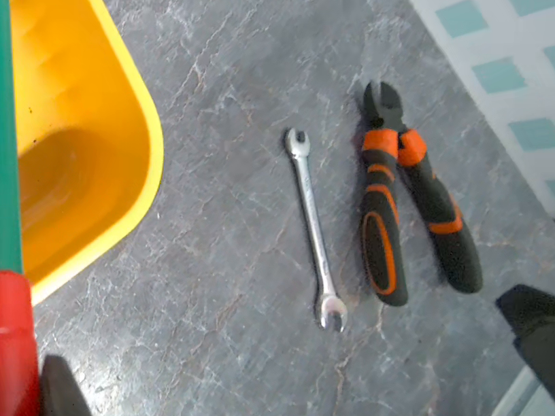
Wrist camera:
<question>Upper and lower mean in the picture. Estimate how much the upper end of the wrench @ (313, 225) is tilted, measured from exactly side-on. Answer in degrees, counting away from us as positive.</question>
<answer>-4</answer>
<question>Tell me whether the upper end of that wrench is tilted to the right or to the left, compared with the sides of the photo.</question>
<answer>Left.</answer>
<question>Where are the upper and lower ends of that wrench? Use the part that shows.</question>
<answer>(293, 128) and (336, 331)</answer>
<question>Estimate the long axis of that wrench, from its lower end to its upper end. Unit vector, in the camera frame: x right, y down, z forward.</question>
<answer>x=-0.14, y=-0.99, z=-0.03</answer>
